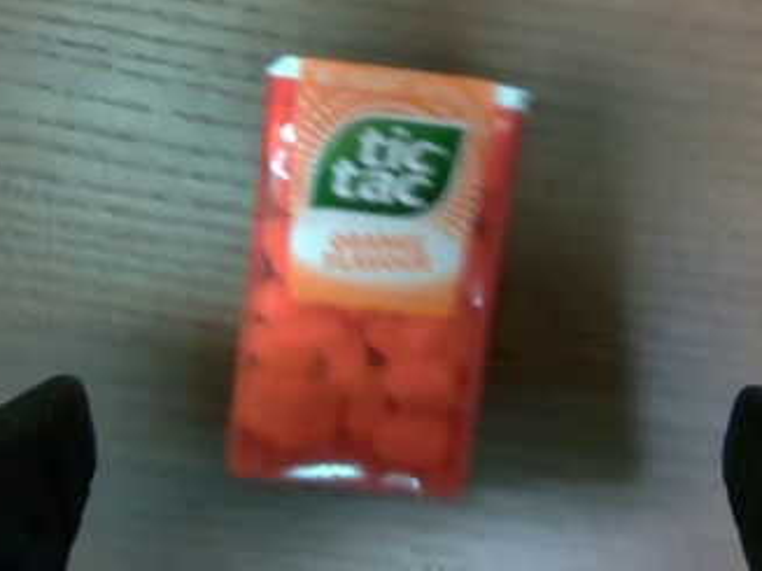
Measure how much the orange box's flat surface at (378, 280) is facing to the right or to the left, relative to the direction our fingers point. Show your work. Normal (right, down, forward): (0.02, 0.26, -0.97)
Fingers: (0.08, -0.60, 0.80)
Result: 6° right.
